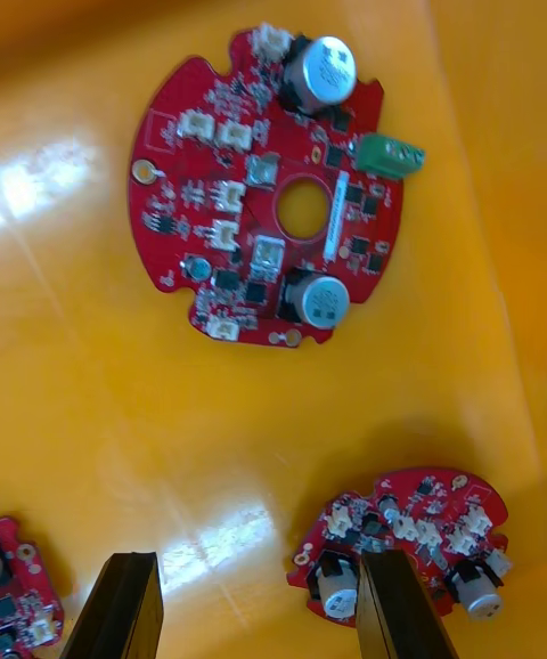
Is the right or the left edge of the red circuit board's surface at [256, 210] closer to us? the left edge
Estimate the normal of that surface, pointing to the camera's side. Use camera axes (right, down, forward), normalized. [0.36, 0.22, -0.91]
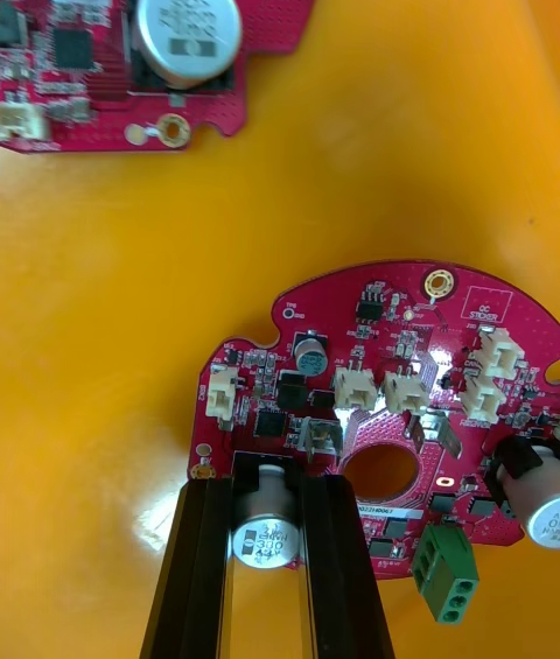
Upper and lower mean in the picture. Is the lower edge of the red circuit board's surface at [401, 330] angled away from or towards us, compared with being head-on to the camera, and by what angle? 25° away from us
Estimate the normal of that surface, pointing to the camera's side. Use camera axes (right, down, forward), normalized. [0.06, 0.40, -0.91]
